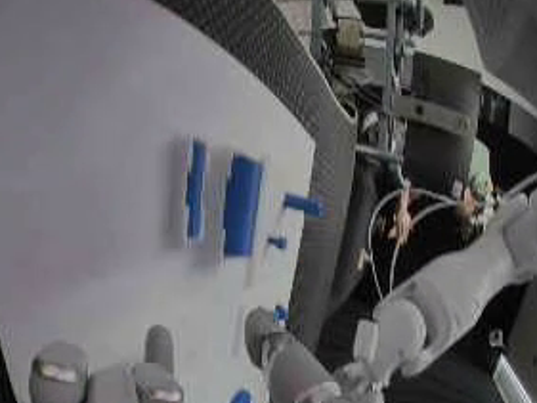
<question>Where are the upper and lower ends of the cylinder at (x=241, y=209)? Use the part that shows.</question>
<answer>(x=247, y=157) and (x=236, y=259)</answer>
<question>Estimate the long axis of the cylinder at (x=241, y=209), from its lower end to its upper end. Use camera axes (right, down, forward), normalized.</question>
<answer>(0.17, -0.99, -0.02)</answer>
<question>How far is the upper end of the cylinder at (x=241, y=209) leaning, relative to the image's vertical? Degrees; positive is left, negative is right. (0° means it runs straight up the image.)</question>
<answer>-6</answer>
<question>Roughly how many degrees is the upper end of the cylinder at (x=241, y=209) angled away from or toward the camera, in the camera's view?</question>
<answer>Toward by 3 deg</answer>
